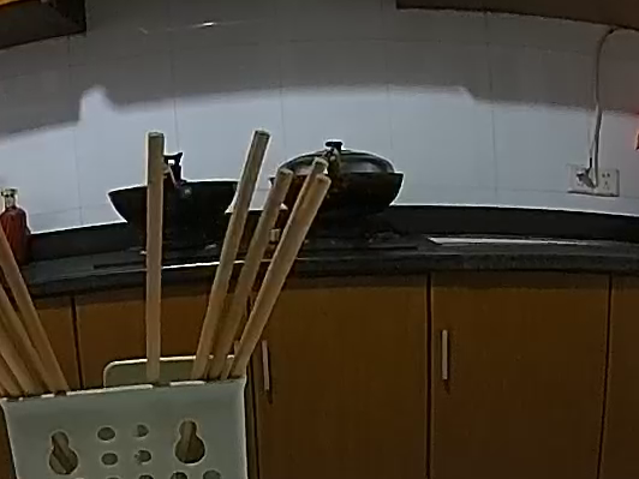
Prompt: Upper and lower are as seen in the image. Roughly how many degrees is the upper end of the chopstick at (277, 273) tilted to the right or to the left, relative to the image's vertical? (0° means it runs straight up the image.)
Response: 23 deg to the right.

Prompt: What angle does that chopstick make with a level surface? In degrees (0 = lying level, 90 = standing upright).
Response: 59 deg.

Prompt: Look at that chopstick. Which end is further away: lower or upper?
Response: The lower end.

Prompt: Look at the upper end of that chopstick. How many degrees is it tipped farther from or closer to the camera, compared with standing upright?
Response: 21 deg closer to the camera.

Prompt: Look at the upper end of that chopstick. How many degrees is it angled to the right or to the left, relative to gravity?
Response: 25 deg to the right.

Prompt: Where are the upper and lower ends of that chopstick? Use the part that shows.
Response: (323, 169) and (233, 378)

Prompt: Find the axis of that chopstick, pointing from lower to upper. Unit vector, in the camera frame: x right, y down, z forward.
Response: (0.38, -0.86, -0.34)

